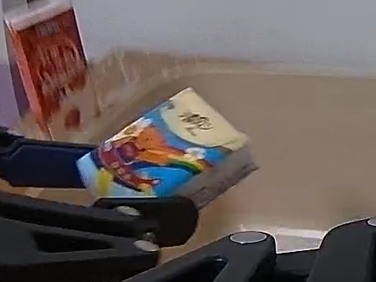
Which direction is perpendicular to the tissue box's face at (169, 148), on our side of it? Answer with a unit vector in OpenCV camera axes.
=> (-0.15, -0.67, -0.72)
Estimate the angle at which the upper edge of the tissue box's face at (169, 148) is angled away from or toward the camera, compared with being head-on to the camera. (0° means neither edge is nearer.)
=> 42 deg away from the camera
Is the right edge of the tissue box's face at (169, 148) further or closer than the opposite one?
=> Closer
